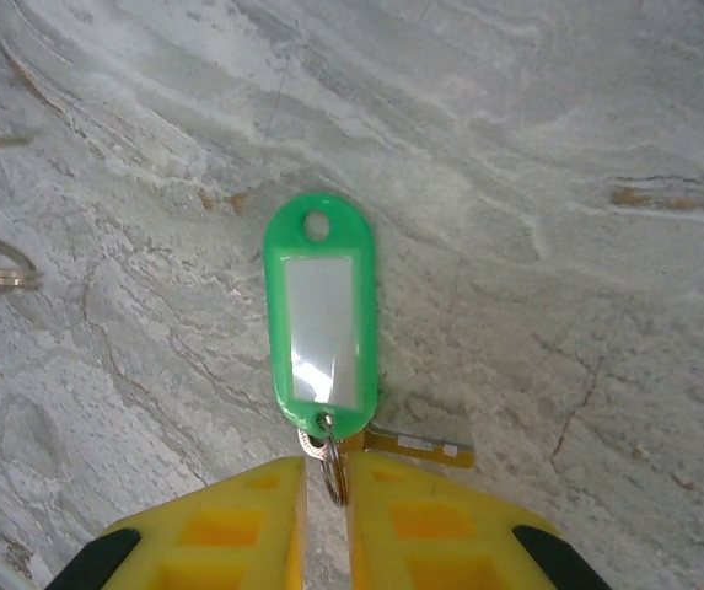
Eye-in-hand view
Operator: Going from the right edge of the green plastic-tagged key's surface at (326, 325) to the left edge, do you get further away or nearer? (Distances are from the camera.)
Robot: Further away.
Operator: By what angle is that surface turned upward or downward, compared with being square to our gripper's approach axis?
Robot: 13 deg up.
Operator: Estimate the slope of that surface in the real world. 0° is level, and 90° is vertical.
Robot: 6 deg.
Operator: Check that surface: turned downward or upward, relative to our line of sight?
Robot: Down.
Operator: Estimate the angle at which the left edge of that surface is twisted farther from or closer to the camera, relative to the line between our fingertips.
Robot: 20 deg farther.
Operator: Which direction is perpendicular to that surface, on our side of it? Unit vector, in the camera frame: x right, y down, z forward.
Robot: [-0.28, 0.20, -0.94]
